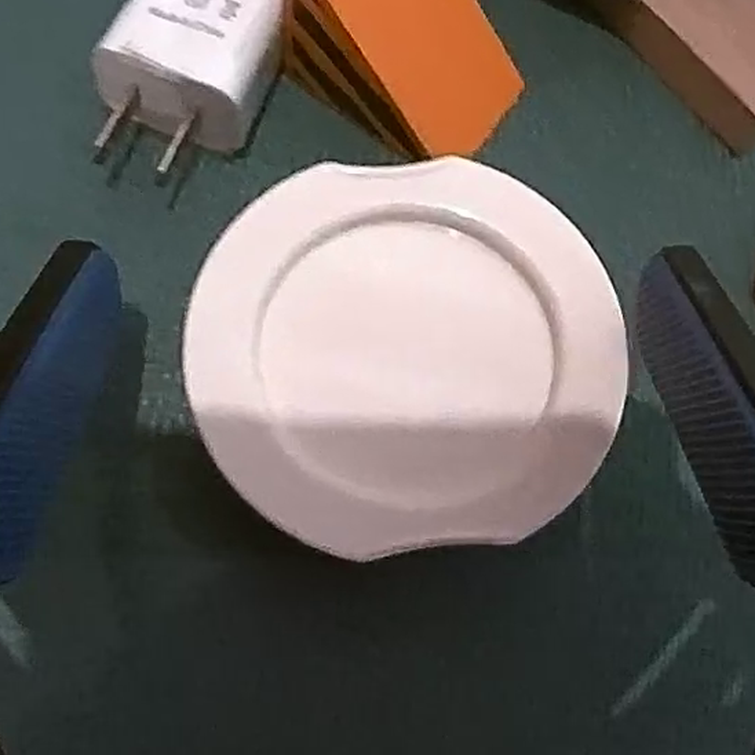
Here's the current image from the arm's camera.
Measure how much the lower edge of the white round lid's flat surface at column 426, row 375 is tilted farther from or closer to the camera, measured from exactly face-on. 11° closer.
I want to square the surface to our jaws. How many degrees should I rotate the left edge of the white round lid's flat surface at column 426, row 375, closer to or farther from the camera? Turn it 1° farther from the camera.
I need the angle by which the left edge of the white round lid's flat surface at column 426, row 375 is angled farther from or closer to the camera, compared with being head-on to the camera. 6° closer.
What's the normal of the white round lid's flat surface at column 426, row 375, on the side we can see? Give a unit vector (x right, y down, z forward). (0.04, -0.19, -0.98)
